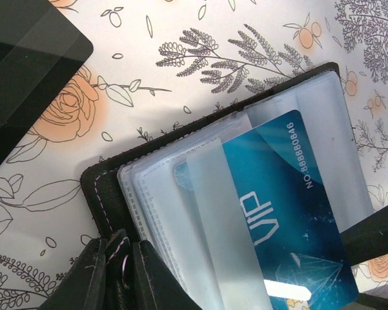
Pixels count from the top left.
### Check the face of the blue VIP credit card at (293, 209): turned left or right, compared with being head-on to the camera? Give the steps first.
Normal (right, down, forward): [0.46, 0.08, -0.88]
Result: right

